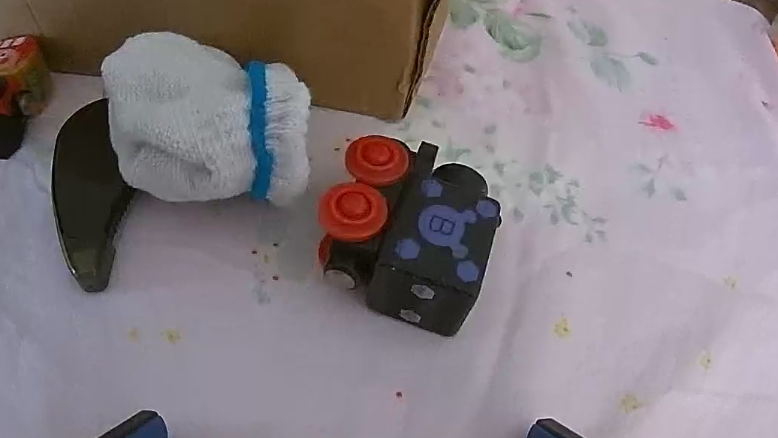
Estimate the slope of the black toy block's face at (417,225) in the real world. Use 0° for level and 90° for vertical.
3°
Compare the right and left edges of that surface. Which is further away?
the right edge
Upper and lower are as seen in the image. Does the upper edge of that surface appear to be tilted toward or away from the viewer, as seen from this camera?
away from the viewer
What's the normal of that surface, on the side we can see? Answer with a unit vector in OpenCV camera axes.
(0.12, -0.60, -0.79)
